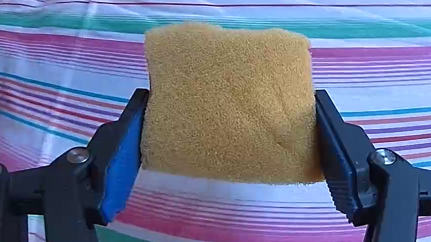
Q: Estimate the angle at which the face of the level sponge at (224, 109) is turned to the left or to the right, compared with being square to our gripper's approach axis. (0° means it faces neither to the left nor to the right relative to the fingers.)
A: to the left by 2 degrees
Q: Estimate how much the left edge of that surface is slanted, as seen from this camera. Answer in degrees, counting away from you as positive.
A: 2
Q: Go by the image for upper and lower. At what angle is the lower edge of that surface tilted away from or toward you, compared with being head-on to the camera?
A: toward me by 8 degrees
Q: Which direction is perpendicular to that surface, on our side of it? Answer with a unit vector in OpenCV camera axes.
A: x=-0.07, y=-0.10, z=-0.99
